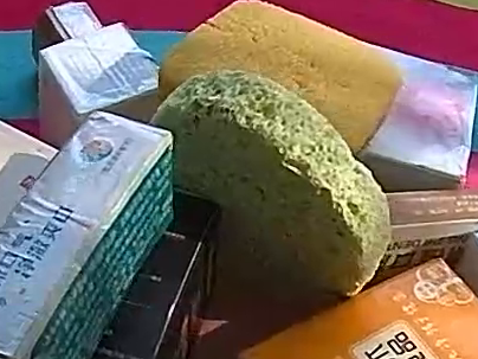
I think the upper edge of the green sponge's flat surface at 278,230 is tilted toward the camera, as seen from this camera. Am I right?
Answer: yes
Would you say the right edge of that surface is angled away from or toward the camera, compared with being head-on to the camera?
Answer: toward
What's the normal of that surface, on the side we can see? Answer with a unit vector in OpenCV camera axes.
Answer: x=-0.55, y=0.61, z=-0.57
